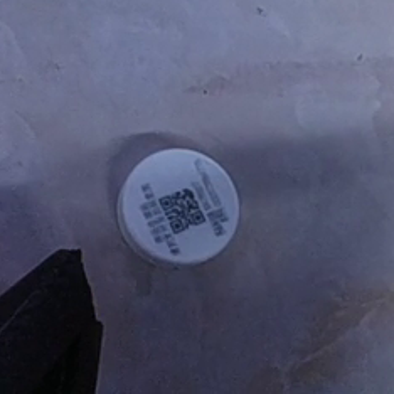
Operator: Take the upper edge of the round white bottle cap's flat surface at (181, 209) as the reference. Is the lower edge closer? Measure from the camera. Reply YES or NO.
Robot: YES
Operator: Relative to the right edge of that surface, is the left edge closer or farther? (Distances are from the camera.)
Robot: closer
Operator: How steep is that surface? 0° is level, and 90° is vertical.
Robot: 2°
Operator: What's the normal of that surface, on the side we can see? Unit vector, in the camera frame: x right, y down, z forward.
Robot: x=0.19, y=-0.19, z=-0.96
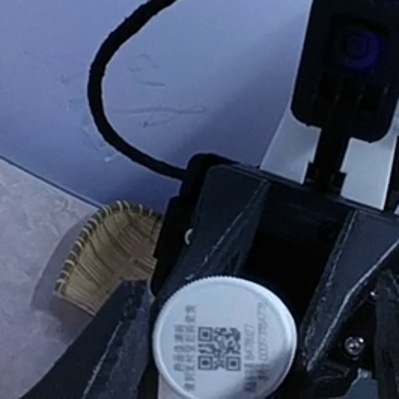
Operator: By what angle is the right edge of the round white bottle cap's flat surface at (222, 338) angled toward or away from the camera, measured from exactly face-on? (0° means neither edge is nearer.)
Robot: 5° toward the camera
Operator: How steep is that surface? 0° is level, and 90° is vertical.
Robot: 55°
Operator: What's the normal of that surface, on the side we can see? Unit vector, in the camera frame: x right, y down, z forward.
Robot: x=-0.12, y=-0.26, z=-0.96
